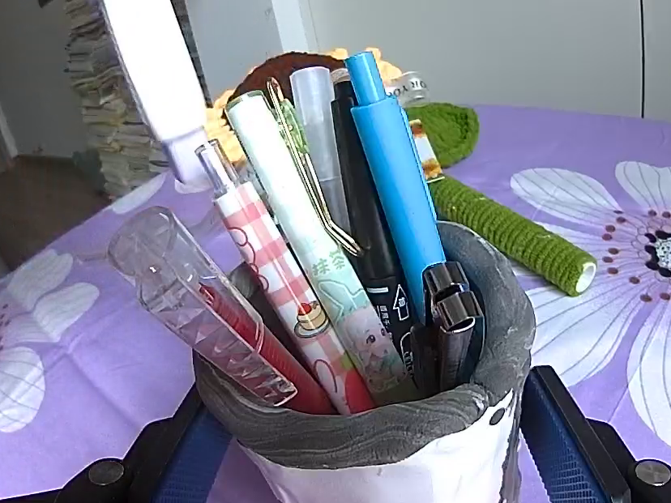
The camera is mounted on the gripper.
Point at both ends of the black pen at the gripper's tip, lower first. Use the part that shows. (x=418, y=396) and (x=330, y=82)
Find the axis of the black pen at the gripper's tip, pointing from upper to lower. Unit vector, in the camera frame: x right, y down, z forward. x=0.27, y=0.96, z=0.00
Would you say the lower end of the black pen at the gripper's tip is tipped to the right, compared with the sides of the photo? yes
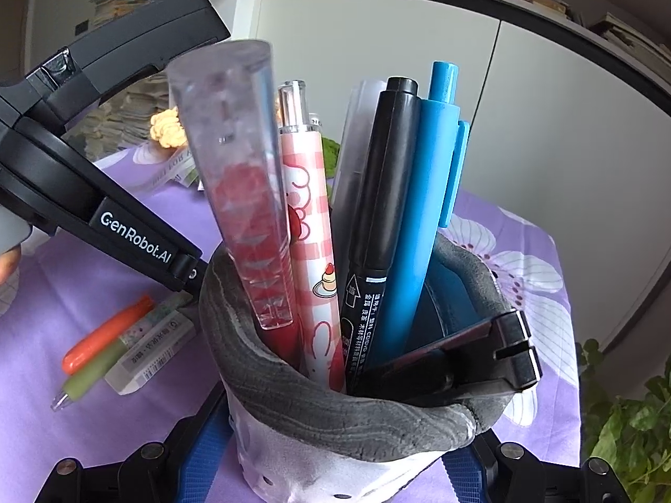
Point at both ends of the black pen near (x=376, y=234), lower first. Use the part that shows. (x=345, y=393) and (x=402, y=77)
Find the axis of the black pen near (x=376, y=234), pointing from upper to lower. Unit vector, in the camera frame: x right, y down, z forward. x=-0.14, y=0.95, z=0.30
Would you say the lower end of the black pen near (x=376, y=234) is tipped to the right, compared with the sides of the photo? no
